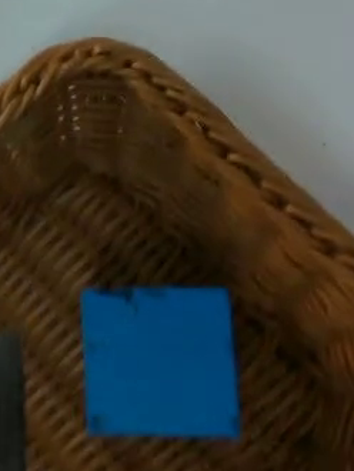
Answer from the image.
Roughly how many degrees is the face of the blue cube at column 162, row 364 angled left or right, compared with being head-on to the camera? Right by 2 degrees
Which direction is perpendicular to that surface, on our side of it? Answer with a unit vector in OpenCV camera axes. [0.05, -0.13, -0.99]
